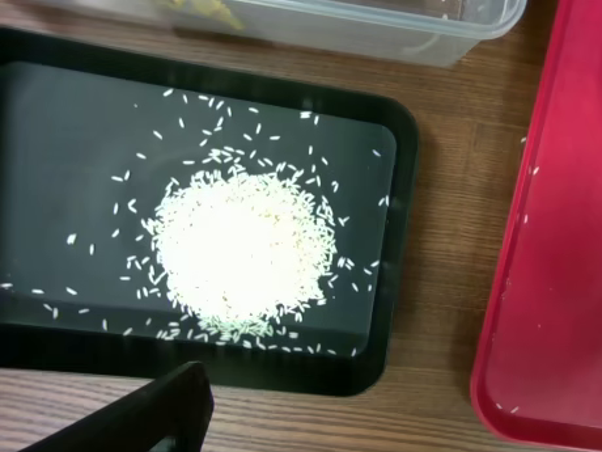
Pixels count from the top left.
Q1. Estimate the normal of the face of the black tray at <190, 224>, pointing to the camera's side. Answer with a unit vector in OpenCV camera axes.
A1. x=-0.14, y=0.09, z=-0.99

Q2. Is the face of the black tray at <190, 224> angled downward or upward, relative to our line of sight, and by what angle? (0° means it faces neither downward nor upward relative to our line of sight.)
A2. 6° down

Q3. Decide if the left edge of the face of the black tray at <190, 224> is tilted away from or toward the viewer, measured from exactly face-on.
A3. away

